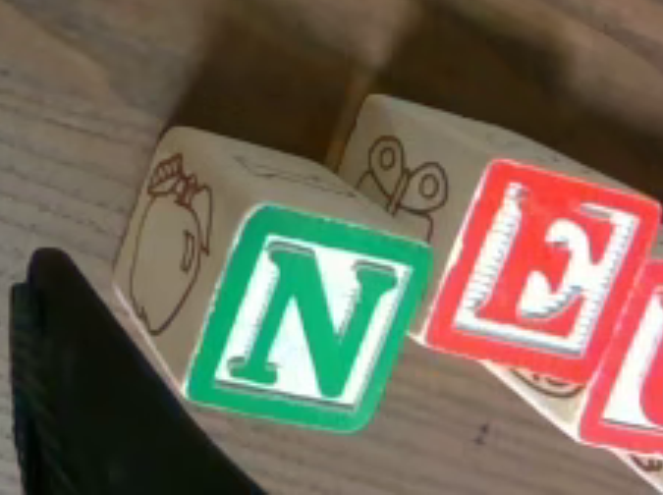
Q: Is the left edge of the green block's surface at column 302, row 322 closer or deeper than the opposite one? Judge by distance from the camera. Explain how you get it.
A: Normal (right, down, forward): [0.48, 0.41, -0.77]
Result: Closer.
